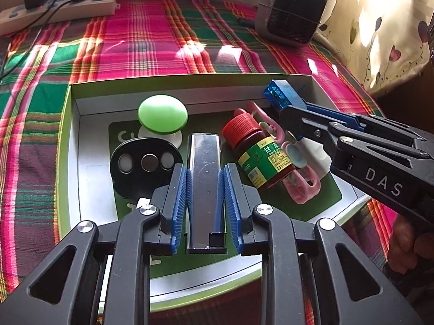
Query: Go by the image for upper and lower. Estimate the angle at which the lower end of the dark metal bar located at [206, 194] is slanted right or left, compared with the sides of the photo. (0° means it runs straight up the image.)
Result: 0 degrees
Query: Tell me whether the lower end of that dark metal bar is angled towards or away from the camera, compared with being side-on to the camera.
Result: towards
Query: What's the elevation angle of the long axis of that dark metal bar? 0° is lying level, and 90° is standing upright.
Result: 7 degrees
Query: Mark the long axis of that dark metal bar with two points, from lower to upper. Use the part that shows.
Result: [206, 254] and [206, 133]
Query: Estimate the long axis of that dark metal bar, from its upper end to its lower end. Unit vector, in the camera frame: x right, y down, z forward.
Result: x=0.04, y=0.81, z=-0.59
